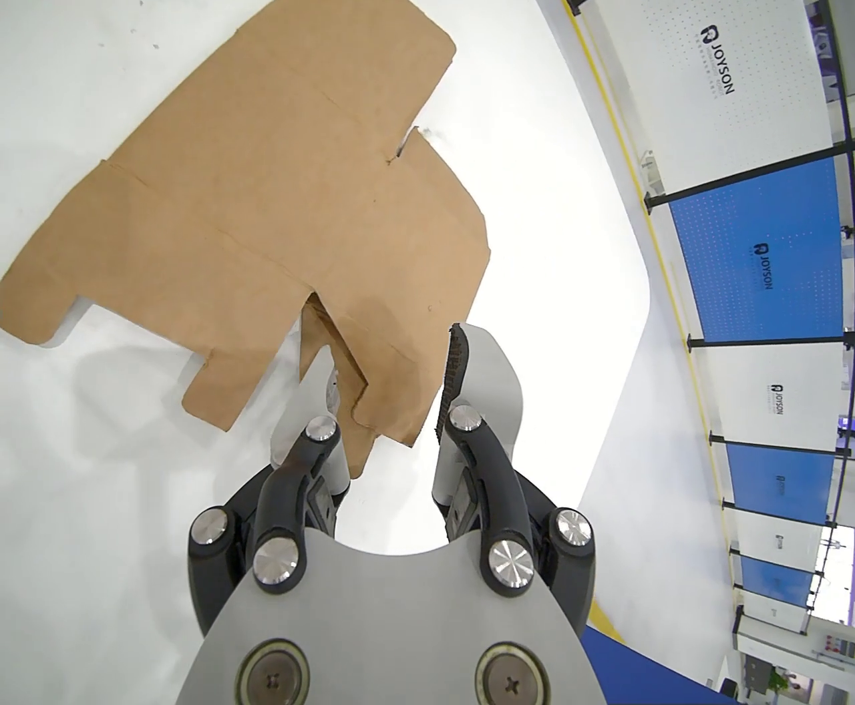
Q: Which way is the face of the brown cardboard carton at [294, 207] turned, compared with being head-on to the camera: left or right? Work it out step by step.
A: Normal (right, down, forward): (0.60, -0.01, -0.80)
Result: Right
